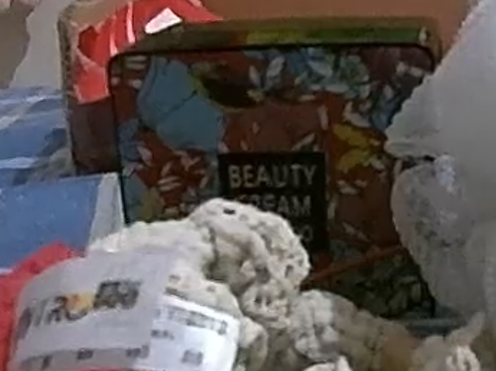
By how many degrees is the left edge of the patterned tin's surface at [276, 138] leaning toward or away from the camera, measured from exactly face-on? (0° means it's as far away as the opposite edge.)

Away from the camera by 12 degrees

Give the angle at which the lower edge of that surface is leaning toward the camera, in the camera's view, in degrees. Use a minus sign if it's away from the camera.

-14

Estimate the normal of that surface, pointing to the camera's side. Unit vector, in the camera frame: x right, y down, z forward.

(-0.22, 0.30, -0.93)

